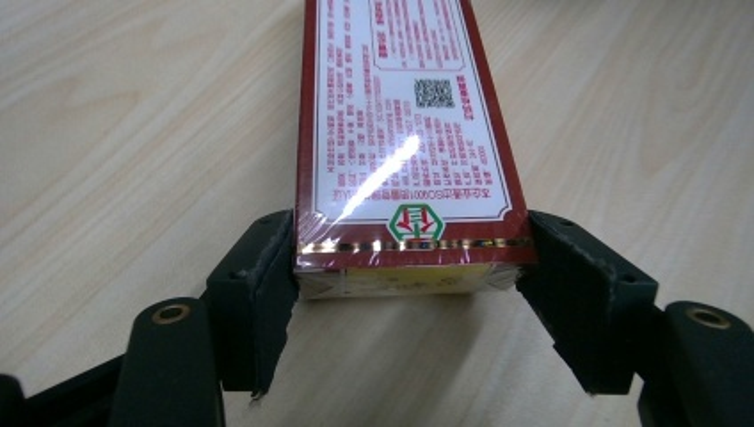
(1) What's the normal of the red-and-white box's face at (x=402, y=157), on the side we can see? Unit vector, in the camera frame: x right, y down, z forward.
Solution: x=0.04, y=-0.43, z=-0.90
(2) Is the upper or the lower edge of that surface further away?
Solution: Upper
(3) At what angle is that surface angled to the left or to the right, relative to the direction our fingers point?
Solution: Right by 3 deg
